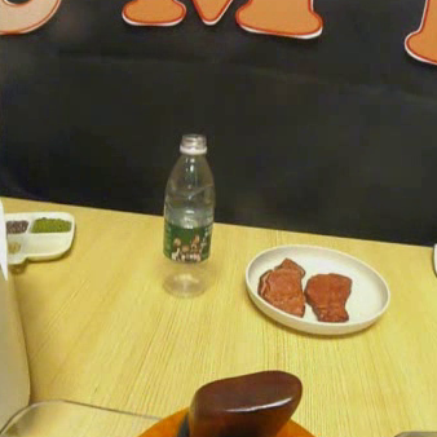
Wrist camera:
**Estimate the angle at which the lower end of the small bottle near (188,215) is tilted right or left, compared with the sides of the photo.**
2° left

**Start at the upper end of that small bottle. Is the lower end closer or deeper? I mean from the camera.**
deeper

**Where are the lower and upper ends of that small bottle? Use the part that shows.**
(186,296) and (192,134)

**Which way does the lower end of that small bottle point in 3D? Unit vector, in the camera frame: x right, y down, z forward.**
(-0.06, 0.94, 0.33)

